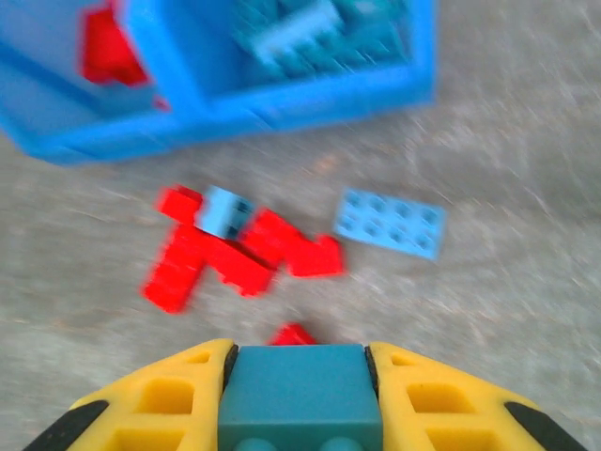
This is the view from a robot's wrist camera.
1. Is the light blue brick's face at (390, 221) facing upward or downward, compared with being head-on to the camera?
up
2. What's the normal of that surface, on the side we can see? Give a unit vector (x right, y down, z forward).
(-0.30, -0.16, -0.94)
